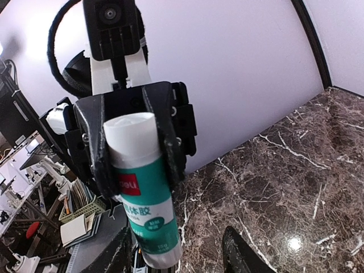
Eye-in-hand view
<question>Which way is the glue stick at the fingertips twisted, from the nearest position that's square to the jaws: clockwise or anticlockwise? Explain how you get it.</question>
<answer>Ends: upper 126,115; lower 168,267
Axis, lower to upper (right, down, forward): [-0.15, -0.95, -0.29]
Fingers: [-0.02, -0.43, 0.90]
Result: Anticlockwise.</answer>
